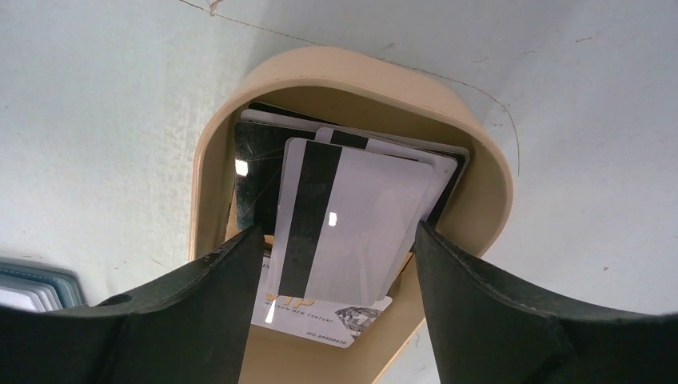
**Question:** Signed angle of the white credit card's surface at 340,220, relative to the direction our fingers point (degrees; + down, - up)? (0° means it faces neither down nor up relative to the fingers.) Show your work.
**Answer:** Normal (right, down, forward): [-0.01, 0.58, -0.82]
Fingers: [0.00, -0.78, 0.63]
Result: -16

